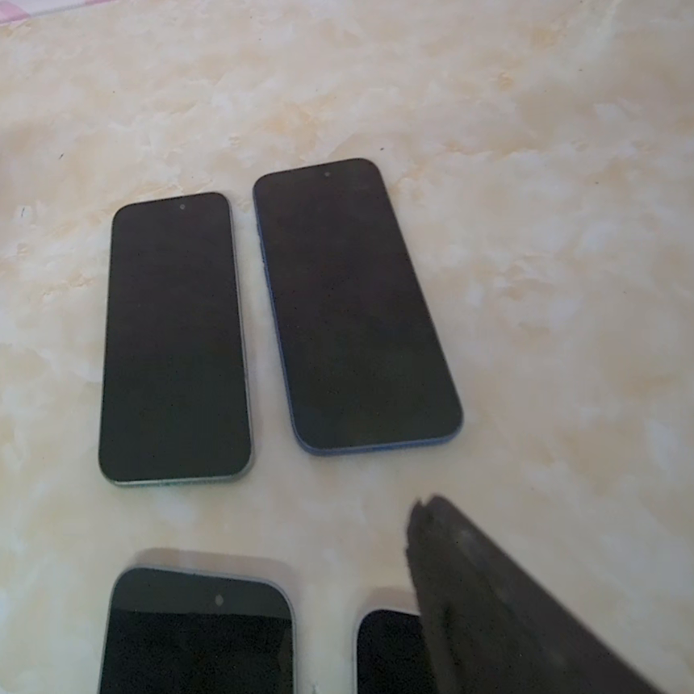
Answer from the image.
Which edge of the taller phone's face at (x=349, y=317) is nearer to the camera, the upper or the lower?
Lower.
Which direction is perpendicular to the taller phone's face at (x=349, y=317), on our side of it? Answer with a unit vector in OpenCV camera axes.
(0.08, -0.40, -0.91)
